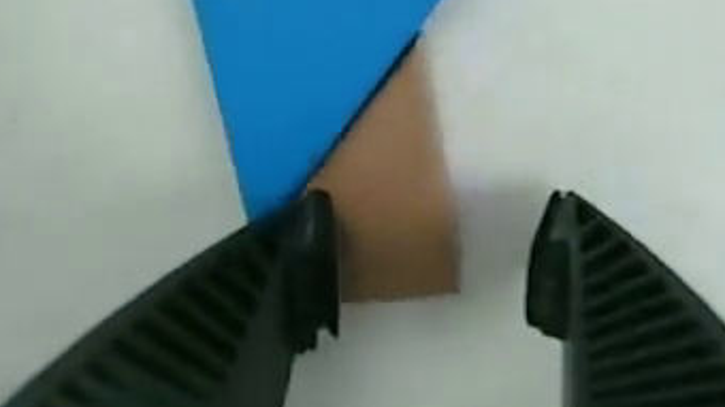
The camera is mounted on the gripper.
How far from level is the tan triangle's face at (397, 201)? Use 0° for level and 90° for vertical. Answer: 7 degrees
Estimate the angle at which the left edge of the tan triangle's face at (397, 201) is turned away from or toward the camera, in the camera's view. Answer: 0 degrees
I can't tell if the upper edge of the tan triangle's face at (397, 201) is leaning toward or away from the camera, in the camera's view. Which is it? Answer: toward the camera
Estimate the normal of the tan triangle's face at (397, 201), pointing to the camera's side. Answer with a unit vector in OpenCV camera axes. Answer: (-0.03, 0.47, -0.88)
